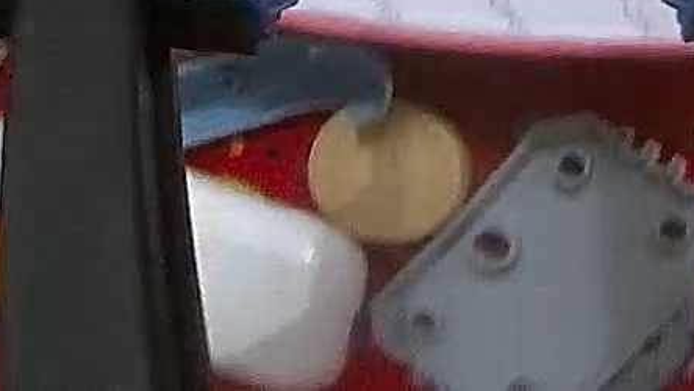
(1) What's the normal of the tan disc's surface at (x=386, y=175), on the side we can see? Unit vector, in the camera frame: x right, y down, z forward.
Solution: (-0.33, 0.04, -0.94)
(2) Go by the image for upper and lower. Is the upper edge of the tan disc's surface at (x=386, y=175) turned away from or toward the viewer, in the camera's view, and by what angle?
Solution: 2 degrees toward
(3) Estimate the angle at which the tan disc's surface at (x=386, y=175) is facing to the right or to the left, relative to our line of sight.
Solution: 17 degrees left
